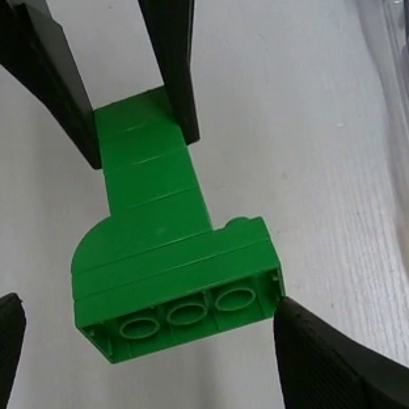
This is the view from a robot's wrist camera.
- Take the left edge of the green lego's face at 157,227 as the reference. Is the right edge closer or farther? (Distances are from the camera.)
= Closer.
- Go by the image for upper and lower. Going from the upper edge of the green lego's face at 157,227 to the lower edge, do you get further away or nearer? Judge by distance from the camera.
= Nearer.
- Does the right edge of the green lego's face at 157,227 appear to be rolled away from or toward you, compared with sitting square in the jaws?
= Toward.
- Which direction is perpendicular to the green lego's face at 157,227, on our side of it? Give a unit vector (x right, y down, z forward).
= [-0.22, -0.61, -0.76]
